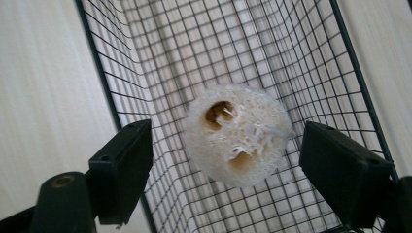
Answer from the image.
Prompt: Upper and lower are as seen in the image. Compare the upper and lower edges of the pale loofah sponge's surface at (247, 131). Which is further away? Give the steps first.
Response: Normal (right, down, forward): x=-0.25, y=0.15, z=-0.96
Result: the lower edge

